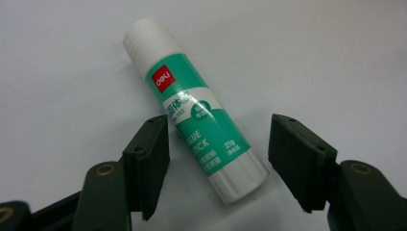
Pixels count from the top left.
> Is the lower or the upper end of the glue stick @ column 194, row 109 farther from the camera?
Upper.
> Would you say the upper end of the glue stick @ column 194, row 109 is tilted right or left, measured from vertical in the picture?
Left.
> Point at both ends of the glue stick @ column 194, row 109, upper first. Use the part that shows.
column 136, row 22 and column 249, row 192
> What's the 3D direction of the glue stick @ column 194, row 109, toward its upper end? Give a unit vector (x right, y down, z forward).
x=-0.55, y=-0.81, z=0.21
